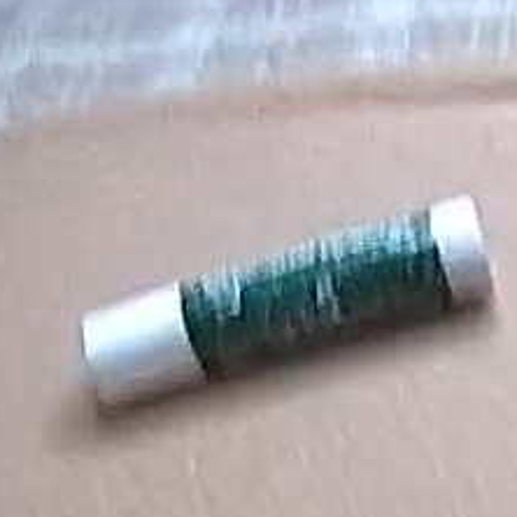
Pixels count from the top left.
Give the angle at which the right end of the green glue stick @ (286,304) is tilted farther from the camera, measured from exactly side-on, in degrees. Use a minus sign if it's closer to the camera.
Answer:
-5
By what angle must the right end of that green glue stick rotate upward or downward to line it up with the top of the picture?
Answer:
turn it downward by 17 degrees
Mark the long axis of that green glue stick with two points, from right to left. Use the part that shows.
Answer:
(488,246) and (86,370)
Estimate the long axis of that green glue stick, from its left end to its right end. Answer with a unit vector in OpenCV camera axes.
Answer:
(0.95, -0.30, -0.10)
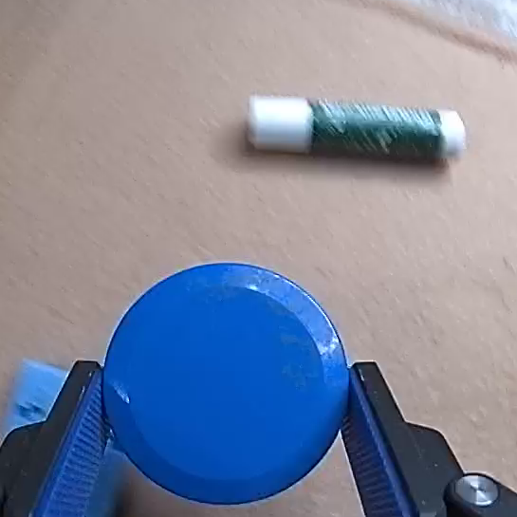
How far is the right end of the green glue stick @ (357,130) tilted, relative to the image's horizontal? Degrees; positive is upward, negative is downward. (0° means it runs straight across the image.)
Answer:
-4
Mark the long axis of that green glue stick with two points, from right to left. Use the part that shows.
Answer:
(465,139) and (248,123)
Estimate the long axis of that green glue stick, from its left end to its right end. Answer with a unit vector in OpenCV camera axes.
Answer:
(1.00, 0.06, 0.00)
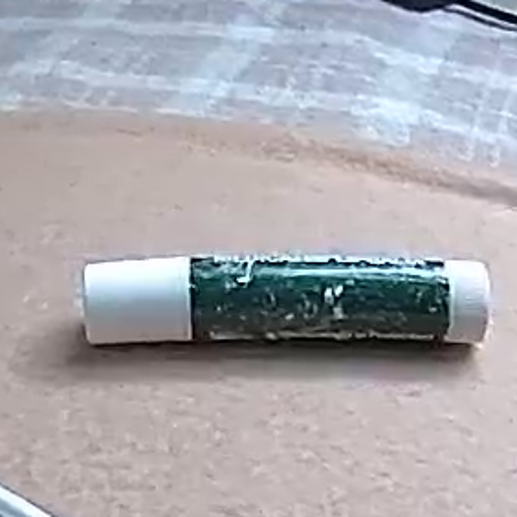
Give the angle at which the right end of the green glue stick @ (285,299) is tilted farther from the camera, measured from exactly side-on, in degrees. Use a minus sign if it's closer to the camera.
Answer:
4
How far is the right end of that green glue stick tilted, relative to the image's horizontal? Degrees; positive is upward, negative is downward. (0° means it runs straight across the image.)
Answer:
1
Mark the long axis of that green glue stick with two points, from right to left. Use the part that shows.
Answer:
(488,303) and (82,309)
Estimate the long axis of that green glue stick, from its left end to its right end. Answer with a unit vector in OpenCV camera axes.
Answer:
(1.00, -0.03, 0.05)
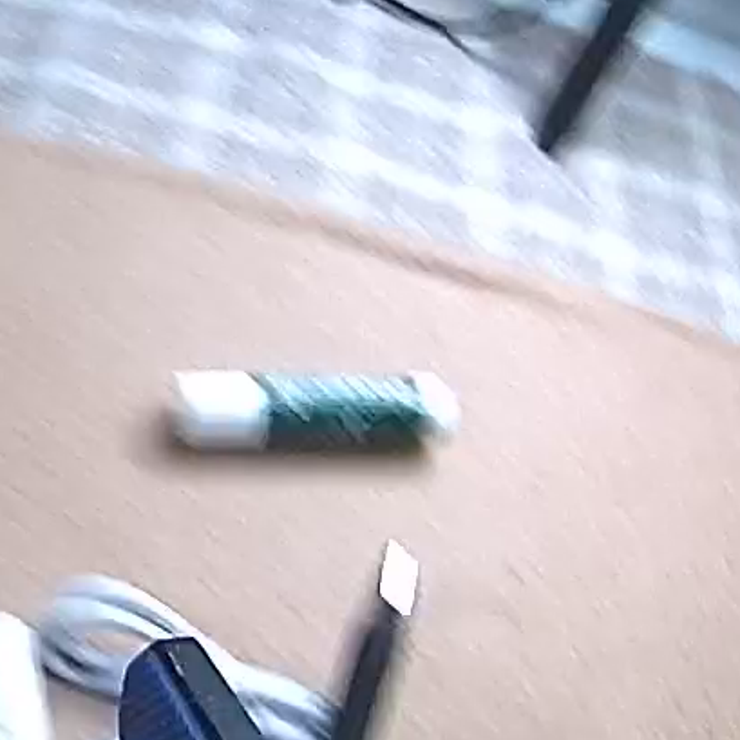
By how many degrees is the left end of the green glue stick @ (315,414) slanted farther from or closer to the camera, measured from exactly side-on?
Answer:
closer to the camera by 19 degrees
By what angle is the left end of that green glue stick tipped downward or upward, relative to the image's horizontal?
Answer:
0 degrees
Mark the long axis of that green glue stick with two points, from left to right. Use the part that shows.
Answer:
(172,413) and (456,414)
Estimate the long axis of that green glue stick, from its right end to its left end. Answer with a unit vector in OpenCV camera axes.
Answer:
(-0.93, -0.01, -0.36)
